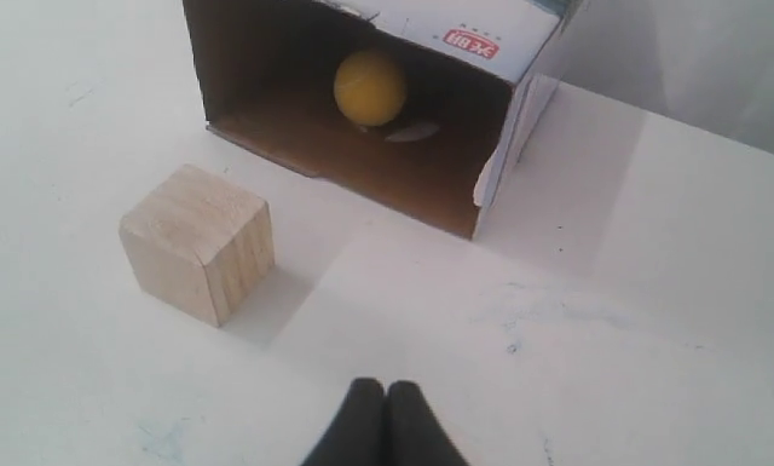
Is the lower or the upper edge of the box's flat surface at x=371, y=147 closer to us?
Lower.
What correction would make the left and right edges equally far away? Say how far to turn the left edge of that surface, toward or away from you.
Turn it away from me by 6 degrees.
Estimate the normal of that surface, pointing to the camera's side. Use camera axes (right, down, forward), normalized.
x=0.09, y=-0.67, z=-0.74
